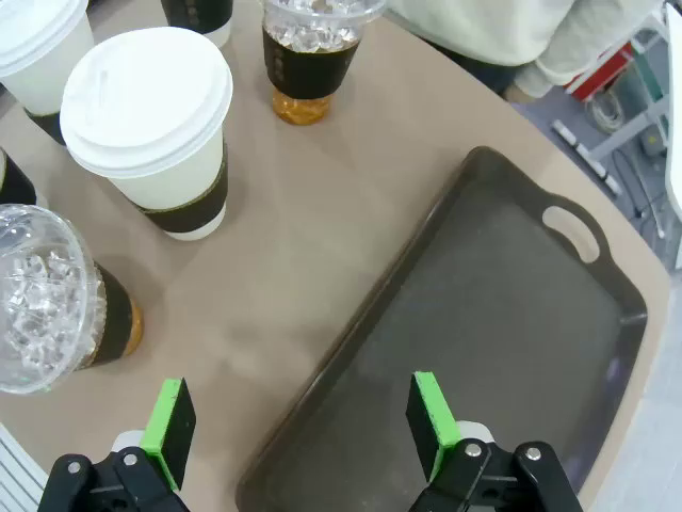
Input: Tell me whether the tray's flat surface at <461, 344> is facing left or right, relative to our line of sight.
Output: right
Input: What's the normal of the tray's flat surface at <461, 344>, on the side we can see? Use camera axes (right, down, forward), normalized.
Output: (0.18, -0.24, -0.95)
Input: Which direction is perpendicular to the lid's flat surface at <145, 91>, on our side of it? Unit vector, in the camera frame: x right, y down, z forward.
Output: (0.24, -0.25, -0.94)
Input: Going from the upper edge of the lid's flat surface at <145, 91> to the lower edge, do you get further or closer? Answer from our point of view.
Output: closer
